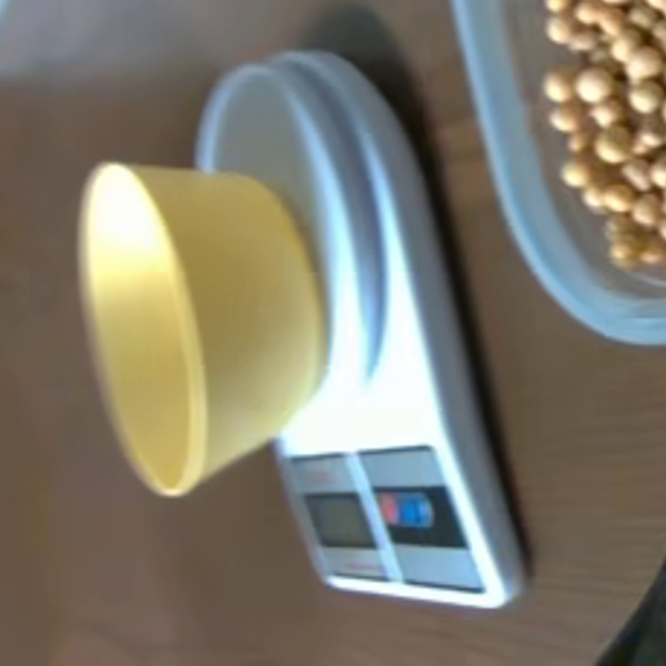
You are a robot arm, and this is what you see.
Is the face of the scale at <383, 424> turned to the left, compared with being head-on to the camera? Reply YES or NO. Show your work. Normal (right, down, forward): (-0.86, 0.33, -0.38)
Result: YES
